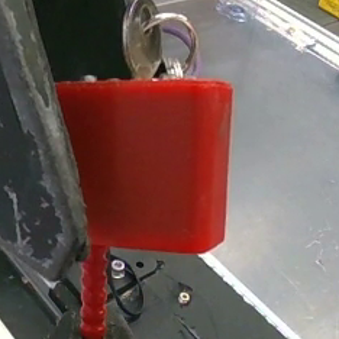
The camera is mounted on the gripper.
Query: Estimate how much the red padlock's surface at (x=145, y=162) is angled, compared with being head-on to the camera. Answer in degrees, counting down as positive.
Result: 5
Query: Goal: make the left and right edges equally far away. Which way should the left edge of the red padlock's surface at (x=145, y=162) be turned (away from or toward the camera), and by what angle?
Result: Turn it toward the camera by 18 degrees
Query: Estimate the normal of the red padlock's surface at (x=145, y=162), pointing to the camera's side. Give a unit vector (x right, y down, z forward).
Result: (-0.26, 0.10, -0.96)
